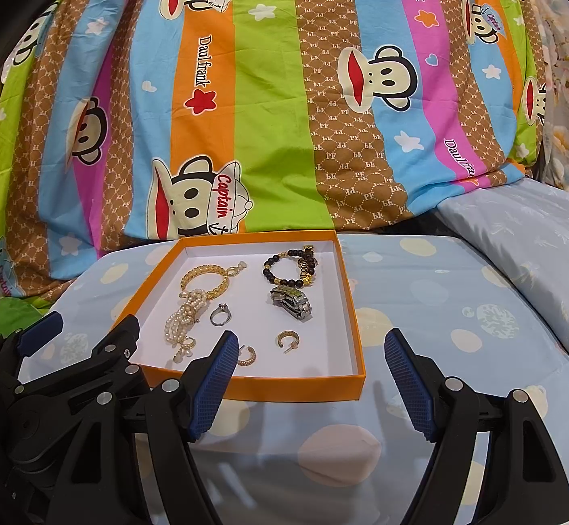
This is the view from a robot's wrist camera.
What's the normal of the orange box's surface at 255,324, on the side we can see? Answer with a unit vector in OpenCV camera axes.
x=-0.09, y=-0.84, z=-0.53
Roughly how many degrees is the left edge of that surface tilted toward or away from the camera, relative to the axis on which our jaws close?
away from the camera by 2 degrees
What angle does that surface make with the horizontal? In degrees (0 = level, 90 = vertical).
1 degree
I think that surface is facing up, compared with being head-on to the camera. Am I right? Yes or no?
yes
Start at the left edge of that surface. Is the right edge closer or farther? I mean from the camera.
closer
